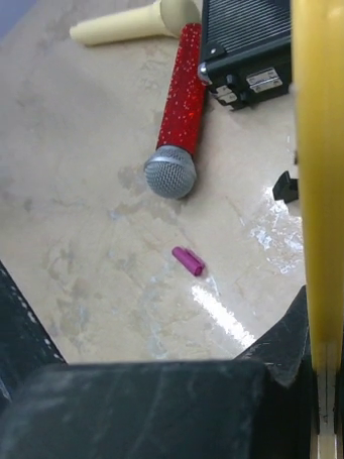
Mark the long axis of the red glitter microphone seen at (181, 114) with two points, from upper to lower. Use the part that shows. (195, 22) and (168, 198)
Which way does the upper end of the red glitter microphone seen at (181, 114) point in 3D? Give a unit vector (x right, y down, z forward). x=0.12, y=-0.90, z=0.43
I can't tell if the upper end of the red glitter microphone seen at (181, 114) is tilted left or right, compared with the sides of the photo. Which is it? right
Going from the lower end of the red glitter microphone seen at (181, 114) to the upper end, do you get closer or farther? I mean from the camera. farther
